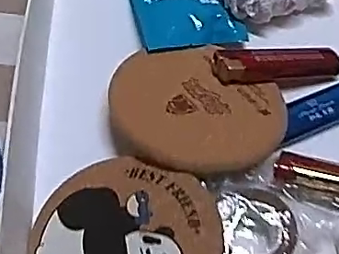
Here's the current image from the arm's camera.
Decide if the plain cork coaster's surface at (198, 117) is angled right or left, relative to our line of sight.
Right
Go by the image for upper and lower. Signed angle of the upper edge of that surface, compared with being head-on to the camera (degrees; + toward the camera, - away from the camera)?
-43
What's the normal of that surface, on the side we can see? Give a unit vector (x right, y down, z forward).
[0.13, -0.66, -0.74]
